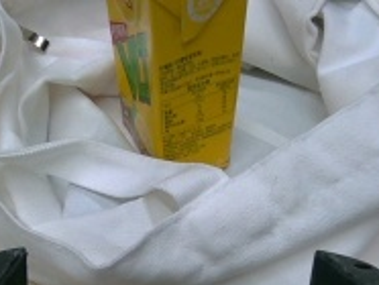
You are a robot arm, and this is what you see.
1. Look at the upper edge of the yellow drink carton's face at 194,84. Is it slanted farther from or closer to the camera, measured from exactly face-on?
Closer.
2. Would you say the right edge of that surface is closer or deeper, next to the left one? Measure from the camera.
Deeper.
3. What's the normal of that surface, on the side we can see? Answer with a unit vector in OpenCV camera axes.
[0.46, 0.59, -0.67]
